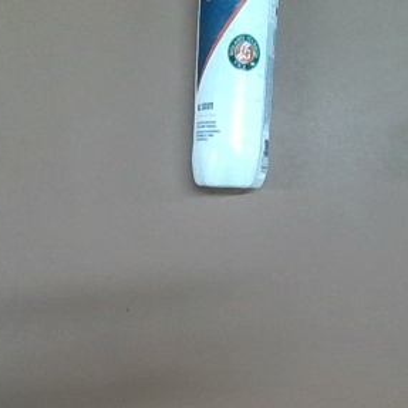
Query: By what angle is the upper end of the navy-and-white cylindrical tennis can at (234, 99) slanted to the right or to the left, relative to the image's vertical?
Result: 1 degree to the right
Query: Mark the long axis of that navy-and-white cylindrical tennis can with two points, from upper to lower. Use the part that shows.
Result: (235, 0) and (232, 188)
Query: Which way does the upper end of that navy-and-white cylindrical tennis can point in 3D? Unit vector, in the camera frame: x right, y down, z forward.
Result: x=0.00, y=-1.00, z=-0.03
